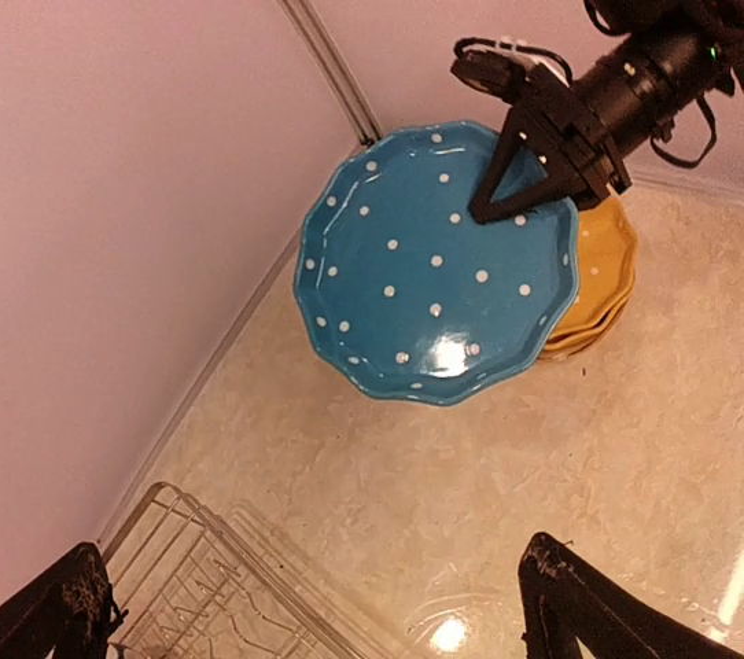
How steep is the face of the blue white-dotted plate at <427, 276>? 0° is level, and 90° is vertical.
19 deg
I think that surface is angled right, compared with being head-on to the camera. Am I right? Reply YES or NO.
NO
